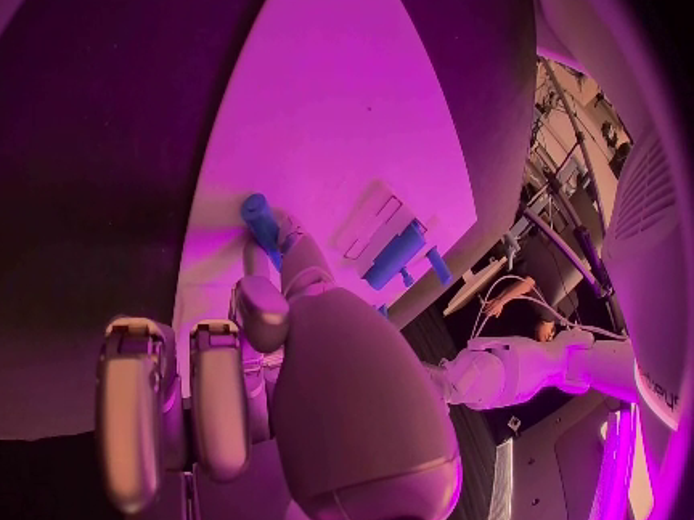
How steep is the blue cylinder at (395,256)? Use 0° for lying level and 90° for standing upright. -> 2°
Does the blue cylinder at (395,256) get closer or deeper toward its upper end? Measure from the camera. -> Closer
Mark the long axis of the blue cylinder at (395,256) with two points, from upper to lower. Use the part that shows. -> (422,228) and (369,284)
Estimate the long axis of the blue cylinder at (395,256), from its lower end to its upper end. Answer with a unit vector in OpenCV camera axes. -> x=0.60, y=-0.61, z=-0.51
